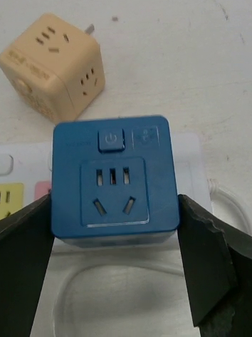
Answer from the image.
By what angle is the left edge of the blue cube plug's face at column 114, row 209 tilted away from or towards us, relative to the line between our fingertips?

2 degrees away

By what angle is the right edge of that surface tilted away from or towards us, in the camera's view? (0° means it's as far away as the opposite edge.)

4 degrees towards

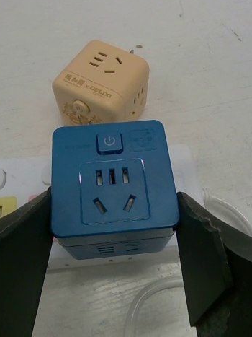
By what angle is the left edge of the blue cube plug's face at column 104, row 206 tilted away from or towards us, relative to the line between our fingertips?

2 degrees towards

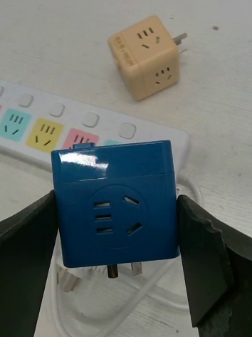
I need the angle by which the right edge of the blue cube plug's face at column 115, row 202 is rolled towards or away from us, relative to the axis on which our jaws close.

1 degree away

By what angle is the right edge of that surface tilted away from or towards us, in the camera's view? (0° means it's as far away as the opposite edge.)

2 degrees towards

